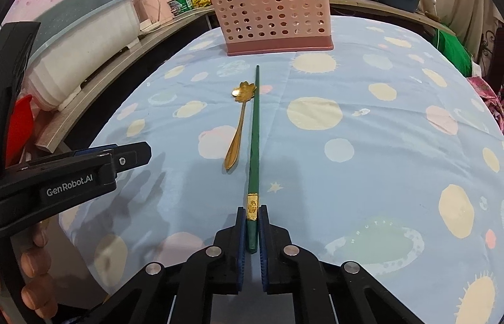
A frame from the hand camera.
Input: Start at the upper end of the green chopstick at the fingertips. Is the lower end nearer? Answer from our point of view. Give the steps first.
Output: Ends: lower (x=251, y=253); upper (x=257, y=65)
Axis, upper to lower (right, down, forward): x=-0.03, y=0.78, z=-0.62
Result: yes
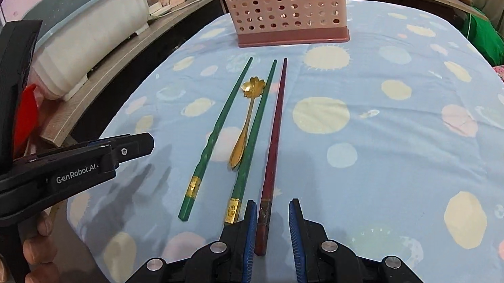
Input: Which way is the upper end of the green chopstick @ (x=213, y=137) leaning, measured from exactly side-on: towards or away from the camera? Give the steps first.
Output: Ends: upper (x=252, y=57); lower (x=182, y=220)
Axis, lower to upper (right, down, forward): x=0.23, y=-0.78, z=0.59
Result: away from the camera
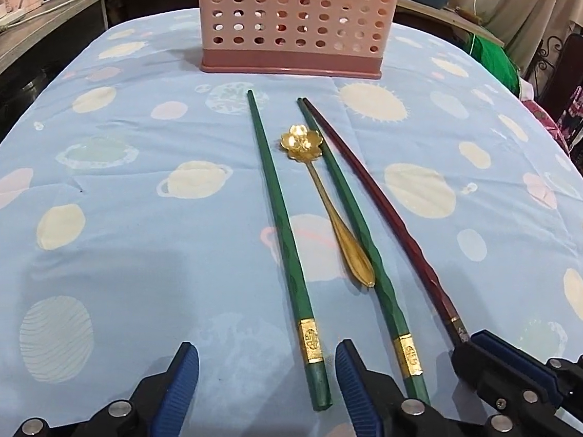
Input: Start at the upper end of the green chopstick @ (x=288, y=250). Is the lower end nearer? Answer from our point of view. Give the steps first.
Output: Ends: lower (x=323, y=410); upper (x=249, y=90)
Axis, upper to lower (right, down, forward): x=0.20, y=0.77, z=-0.61
Result: yes
